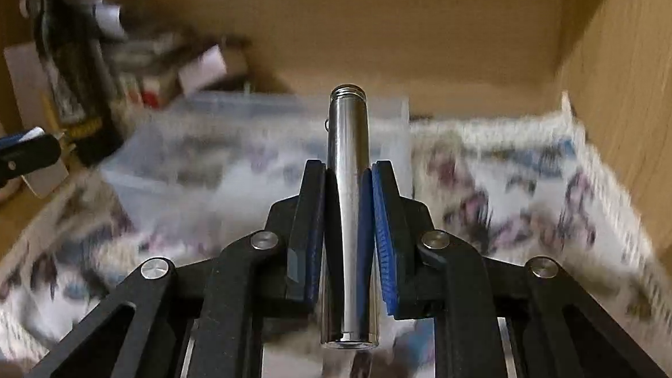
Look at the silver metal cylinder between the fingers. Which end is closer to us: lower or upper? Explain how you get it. Ends: lower x=350, y=348; upper x=347, y=85
Axis, upper to lower (right, down, forward): x=-0.01, y=0.85, z=-0.53
Result: lower
